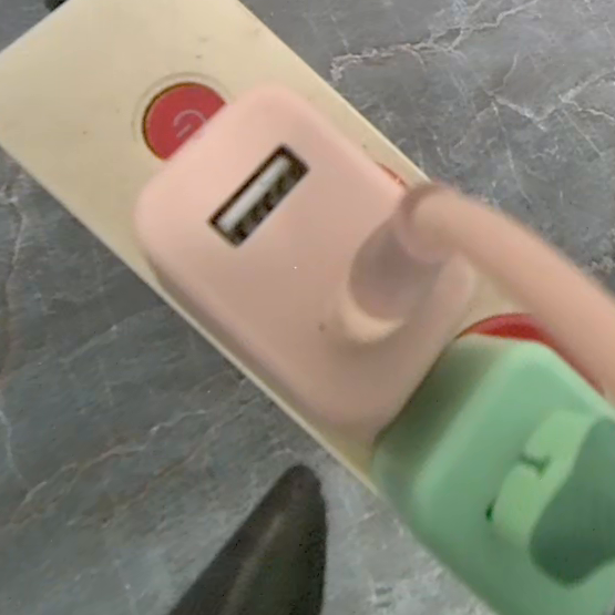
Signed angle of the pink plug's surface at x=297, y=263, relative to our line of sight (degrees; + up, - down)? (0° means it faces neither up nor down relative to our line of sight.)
7

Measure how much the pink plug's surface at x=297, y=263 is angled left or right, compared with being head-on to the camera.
0°

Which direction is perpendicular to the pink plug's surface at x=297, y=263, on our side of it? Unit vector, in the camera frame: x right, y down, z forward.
[0.02, -0.07, -1.00]

